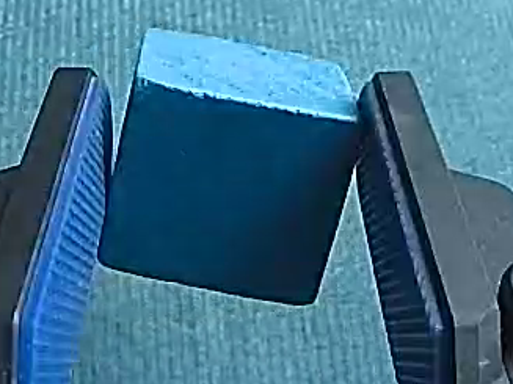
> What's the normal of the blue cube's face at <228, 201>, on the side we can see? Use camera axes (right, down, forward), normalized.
[-0.03, 0.52, -0.85]
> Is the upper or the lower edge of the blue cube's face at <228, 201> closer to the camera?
Upper
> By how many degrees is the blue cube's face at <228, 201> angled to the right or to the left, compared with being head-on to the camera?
Left by 4 degrees
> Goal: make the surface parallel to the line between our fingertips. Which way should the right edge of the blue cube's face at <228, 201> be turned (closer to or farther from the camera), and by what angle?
Turn it farther from the camera by 4 degrees
